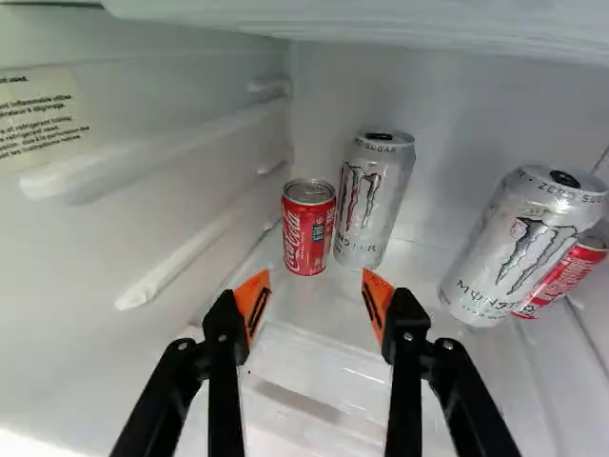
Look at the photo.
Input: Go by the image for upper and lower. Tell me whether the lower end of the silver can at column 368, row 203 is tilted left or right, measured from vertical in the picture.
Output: left
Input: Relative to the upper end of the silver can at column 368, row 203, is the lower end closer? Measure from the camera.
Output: no
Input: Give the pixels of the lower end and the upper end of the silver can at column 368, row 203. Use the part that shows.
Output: column 352, row 268 and column 386, row 129
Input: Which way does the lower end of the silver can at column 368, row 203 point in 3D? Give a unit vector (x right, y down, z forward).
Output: x=-0.04, y=0.81, z=0.58
